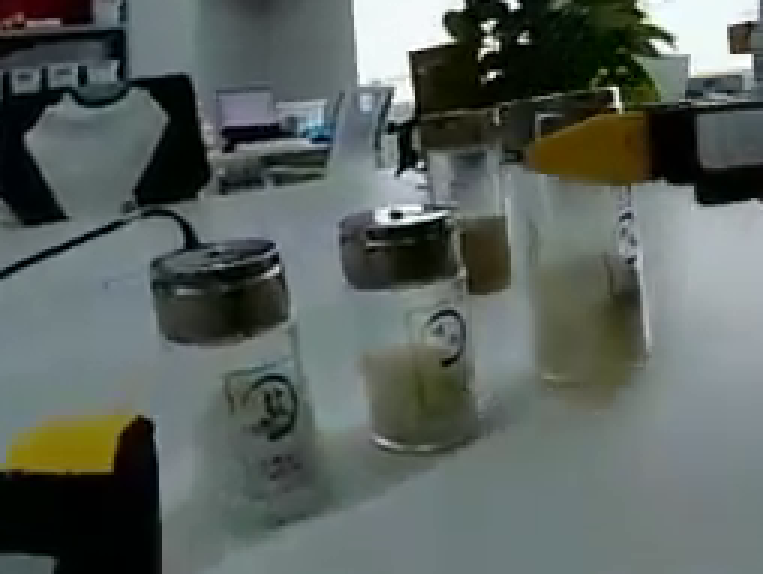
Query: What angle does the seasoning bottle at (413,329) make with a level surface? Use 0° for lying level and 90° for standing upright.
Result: 87°.
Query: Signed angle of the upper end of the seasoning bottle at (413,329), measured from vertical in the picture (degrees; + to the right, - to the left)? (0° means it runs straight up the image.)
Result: -8
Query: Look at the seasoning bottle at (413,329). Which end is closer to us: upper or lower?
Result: Upper.
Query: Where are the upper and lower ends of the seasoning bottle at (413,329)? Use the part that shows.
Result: (398,206) and (431,451)
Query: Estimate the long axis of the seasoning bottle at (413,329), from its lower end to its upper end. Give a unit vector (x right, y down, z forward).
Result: x=-0.12, y=-0.97, z=-0.22
